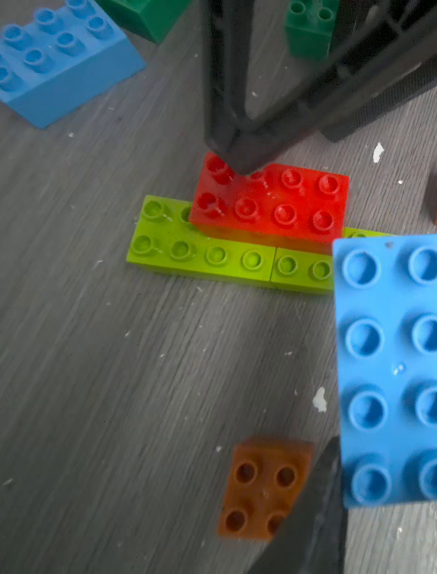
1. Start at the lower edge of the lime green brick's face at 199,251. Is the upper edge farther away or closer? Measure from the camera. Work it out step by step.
Normal (right, down, forward): x=-0.34, y=-0.14, z=-0.93
Result: farther away
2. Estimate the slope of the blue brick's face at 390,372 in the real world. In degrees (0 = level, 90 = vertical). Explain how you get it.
Normal (right, down, forward): x=-0.46, y=-0.02, z=-0.89
Up: x=-0.34, y=-0.21, z=-0.92
Result: 13°
